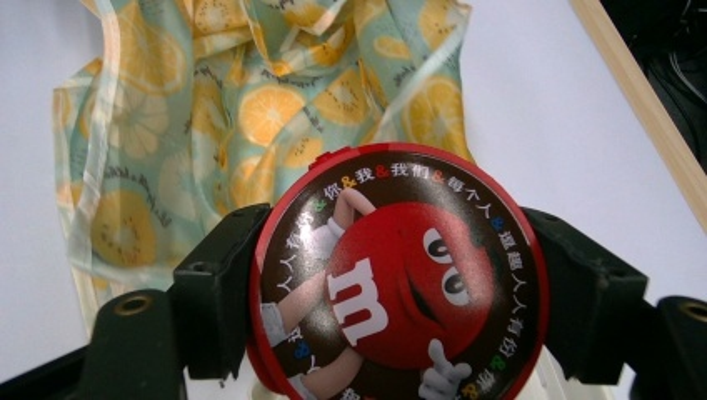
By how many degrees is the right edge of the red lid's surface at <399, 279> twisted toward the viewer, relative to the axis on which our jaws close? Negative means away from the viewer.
-2

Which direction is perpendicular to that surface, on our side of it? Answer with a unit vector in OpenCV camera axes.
(0.04, -0.12, -0.99)

